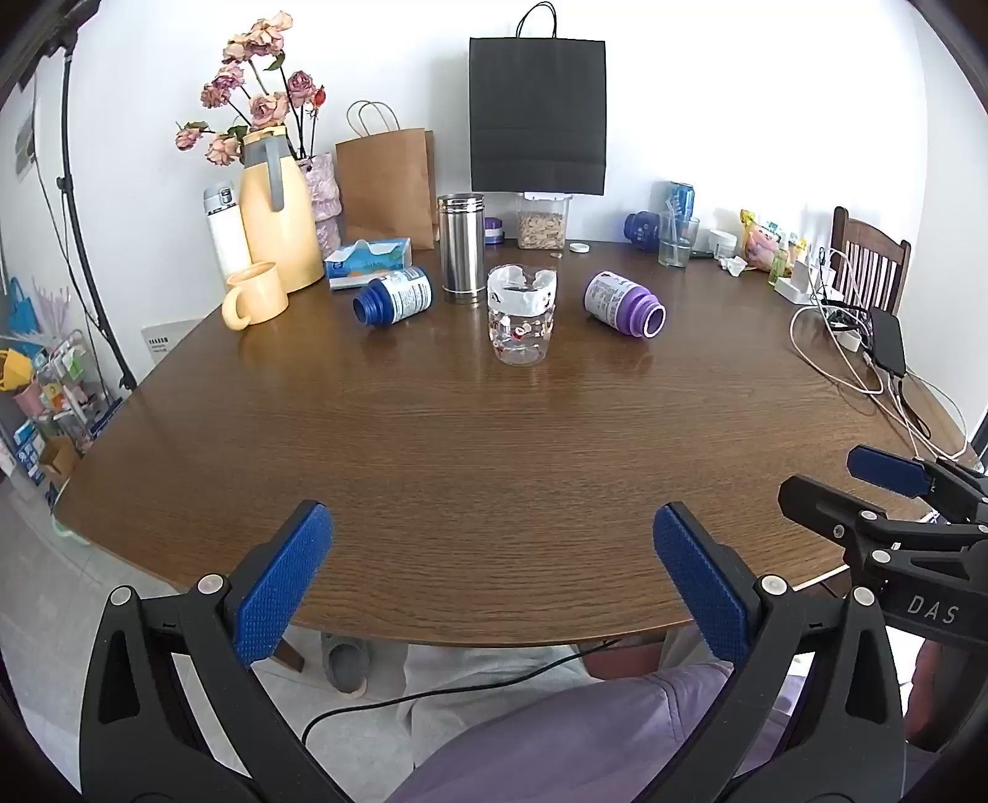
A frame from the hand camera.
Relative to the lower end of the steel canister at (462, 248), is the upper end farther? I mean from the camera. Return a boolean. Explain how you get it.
Ends: upper (458, 193); lower (466, 303)
Axis, lower to upper (right, down, forward): (-0.04, -0.80, -0.60)
Result: False
